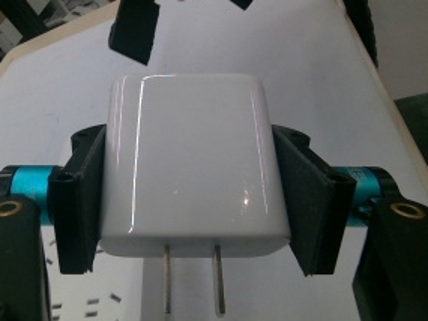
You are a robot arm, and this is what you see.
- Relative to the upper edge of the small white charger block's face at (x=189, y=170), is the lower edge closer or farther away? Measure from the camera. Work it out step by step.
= Normal (right, down, forward): [0.13, -0.44, -0.89]
Result: Closer.
